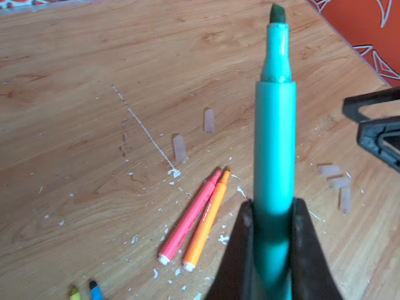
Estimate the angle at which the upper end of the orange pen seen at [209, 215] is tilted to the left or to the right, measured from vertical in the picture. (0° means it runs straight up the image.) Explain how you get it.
Ends: upper [228, 169]; lower [186, 270]
Result: to the right by 23°

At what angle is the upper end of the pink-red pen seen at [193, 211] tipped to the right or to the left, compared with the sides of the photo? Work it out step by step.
Ends: upper [220, 169]; lower [161, 263]
Result: to the right by 32°

